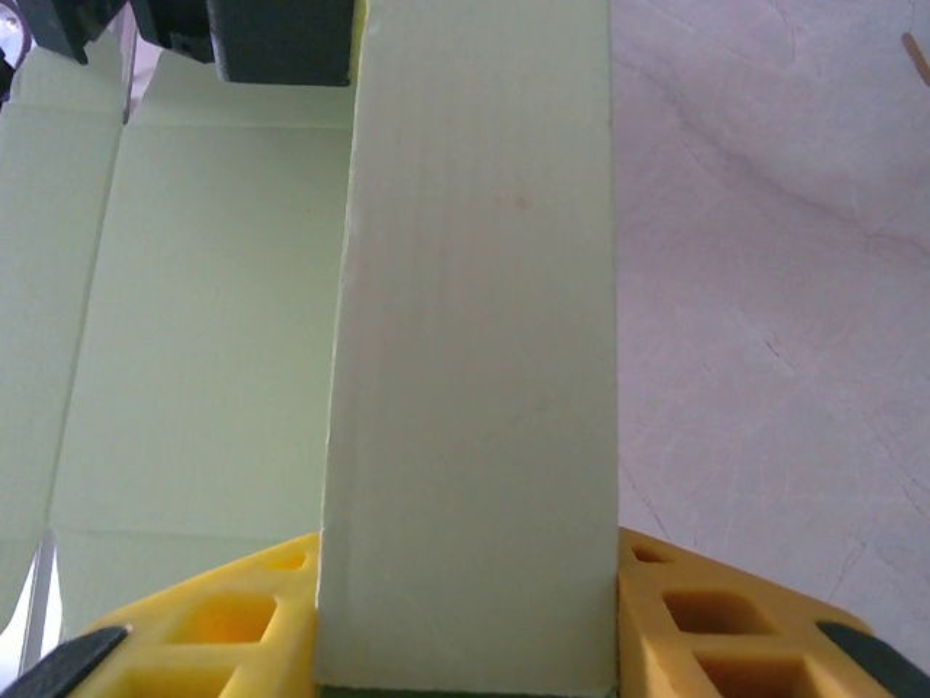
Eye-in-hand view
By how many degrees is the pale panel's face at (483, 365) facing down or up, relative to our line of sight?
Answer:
10 degrees up
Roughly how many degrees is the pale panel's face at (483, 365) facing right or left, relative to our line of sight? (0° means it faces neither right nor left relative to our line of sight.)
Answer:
7 degrees right
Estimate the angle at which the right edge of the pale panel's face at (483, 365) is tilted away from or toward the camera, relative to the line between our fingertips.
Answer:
5 degrees away
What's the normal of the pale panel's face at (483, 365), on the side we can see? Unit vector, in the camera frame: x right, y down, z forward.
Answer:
x=0.08, y=-0.21, z=-0.97
